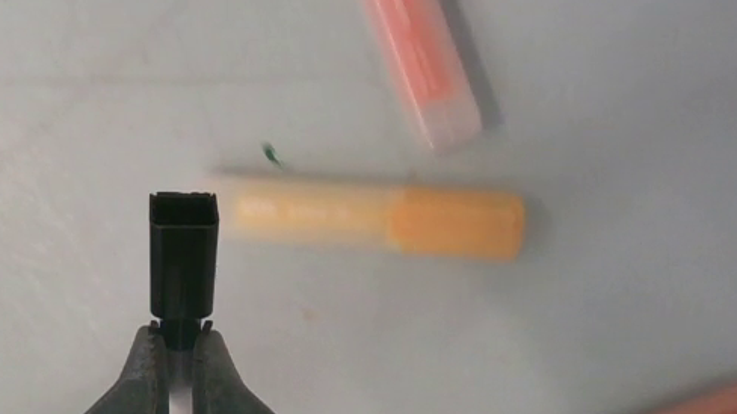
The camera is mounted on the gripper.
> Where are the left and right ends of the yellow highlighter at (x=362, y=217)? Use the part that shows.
(x=215, y=207) and (x=525, y=227)
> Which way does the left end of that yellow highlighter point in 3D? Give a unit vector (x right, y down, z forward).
[-1.00, -0.07, 0.02]
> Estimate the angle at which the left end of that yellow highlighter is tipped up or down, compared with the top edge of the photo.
up by 4°
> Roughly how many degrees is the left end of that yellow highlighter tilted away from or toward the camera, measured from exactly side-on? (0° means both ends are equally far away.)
away by 1°
